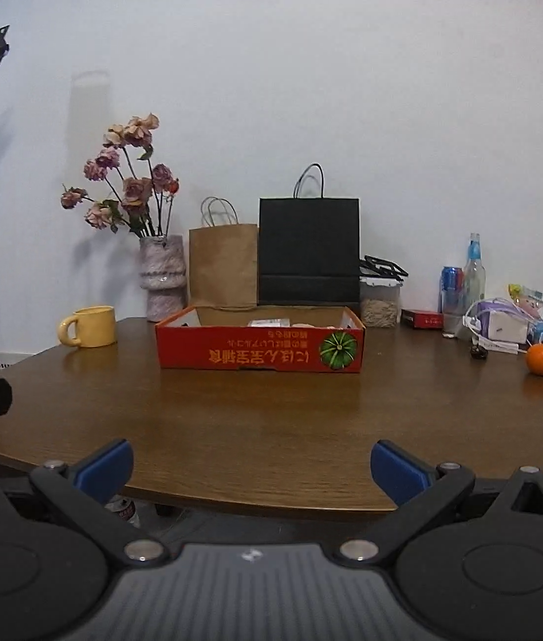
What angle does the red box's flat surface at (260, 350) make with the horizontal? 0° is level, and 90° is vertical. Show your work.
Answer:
Normal (right, down, forward): (-0.07, 0.25, -0.97)
Up: (-0.01, -0.98, -0.20)
Result: 87 degrees
